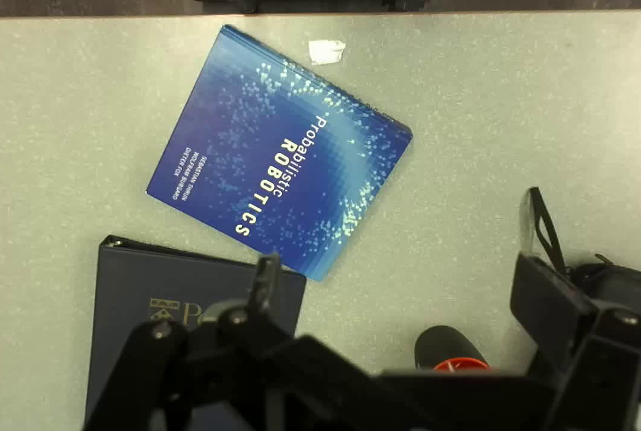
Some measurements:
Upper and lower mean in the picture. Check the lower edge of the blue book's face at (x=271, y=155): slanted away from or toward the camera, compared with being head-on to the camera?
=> away from the camera
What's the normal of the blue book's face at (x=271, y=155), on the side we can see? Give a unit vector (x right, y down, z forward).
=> x=0.01, y=0.30, z=-0.95
